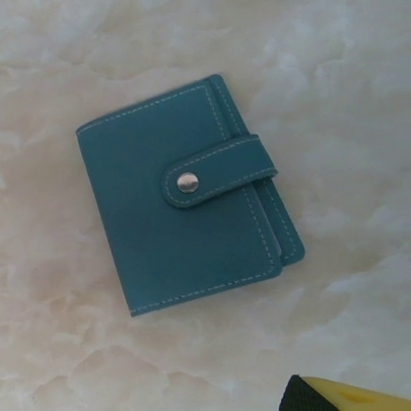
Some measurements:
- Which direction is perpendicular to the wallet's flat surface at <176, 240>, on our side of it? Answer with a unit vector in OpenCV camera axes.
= x=-0.05, y=-0.31, z=-0.95
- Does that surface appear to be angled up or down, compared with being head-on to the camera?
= Up.
